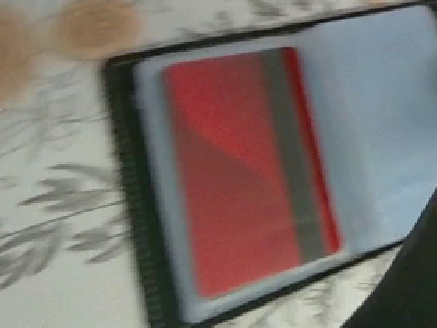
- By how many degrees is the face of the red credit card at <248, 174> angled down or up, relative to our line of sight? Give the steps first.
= Normal (right, down, forward): x=0.16, y=-0.15, z=-0.98
Result: 8 degrees up
